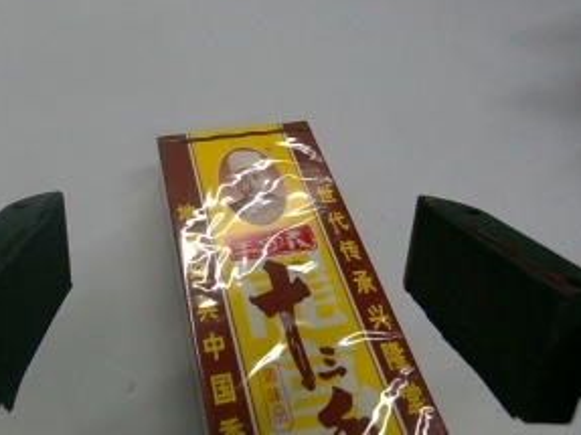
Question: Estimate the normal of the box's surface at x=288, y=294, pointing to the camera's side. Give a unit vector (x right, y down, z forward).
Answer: (0.19, -0.53, -0.83)

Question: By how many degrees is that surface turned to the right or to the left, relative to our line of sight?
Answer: 12 degrees right

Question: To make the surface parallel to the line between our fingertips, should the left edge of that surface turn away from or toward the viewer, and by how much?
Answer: Turn it 1 degree away from the viewer

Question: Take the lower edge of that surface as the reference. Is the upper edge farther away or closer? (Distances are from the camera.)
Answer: Farther away

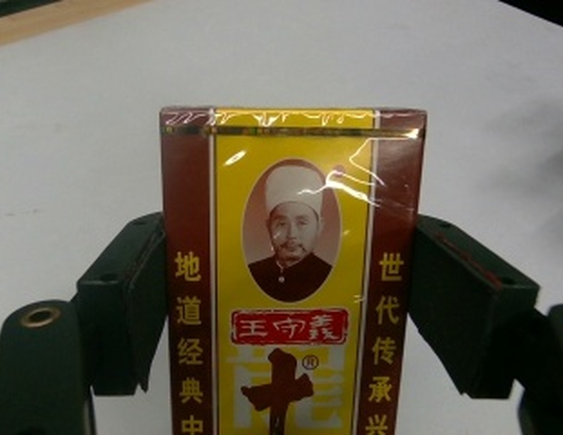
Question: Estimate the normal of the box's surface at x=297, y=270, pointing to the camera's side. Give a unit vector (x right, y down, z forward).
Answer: (0.09, 0.18, -0.98)

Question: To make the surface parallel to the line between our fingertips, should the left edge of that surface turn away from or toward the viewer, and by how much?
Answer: 0 degrees

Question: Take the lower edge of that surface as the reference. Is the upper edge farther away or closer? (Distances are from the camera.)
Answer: Closer

